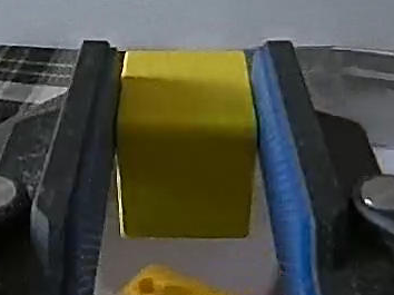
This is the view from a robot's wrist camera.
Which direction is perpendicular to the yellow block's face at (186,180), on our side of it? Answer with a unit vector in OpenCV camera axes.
(0.01, 0.67, -0.75)
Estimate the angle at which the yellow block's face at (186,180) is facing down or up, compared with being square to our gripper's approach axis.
Down by 5°
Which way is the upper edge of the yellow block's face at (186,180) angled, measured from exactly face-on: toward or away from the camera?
Toward
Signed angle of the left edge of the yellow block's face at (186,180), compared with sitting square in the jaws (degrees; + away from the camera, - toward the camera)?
1
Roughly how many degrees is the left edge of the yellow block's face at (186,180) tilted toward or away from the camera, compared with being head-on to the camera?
0°
